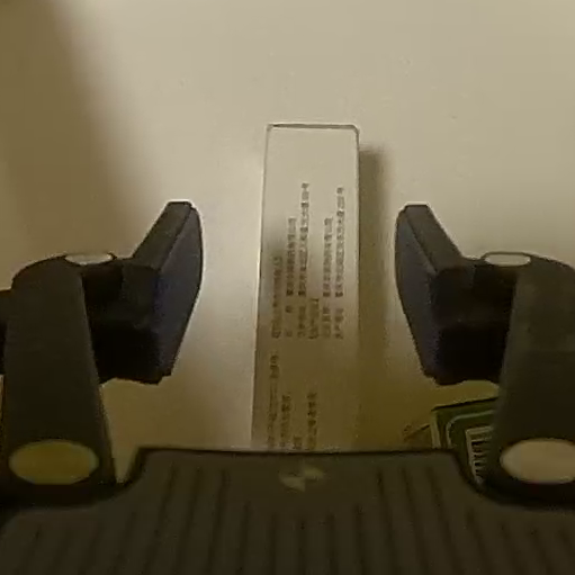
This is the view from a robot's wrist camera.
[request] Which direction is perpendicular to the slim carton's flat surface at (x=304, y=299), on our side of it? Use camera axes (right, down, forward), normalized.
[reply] x=0.03, y=-0.26, z=-0.97
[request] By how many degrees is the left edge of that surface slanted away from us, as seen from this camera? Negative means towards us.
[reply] -3
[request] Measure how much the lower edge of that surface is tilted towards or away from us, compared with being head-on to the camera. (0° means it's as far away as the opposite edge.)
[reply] 14° towards.
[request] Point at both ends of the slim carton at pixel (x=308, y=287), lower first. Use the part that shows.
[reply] (x=304, y=449) and (x=311, y=124)
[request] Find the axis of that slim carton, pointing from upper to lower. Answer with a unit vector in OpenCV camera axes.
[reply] x=-0.03, y=0.96, z=-0.26
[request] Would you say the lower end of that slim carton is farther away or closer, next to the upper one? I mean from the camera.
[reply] Closer.
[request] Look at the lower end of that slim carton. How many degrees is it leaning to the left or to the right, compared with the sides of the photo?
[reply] 1° left.
